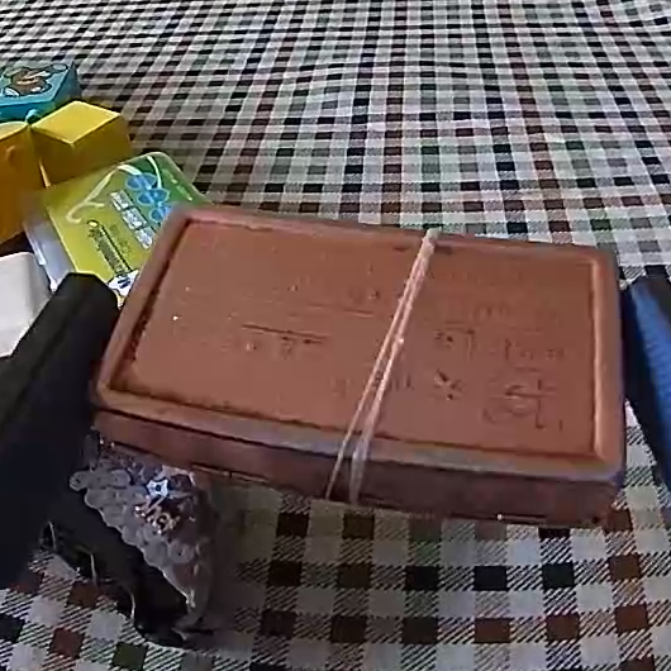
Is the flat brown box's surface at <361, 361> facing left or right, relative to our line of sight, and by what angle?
left by 1 deg

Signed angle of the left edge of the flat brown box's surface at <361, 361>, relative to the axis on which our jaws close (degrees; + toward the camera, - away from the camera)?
-1

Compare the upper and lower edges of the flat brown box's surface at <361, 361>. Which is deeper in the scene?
the upper edge

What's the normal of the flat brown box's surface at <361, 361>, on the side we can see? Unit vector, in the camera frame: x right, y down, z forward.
(-0.04, -0.59, -0.80)

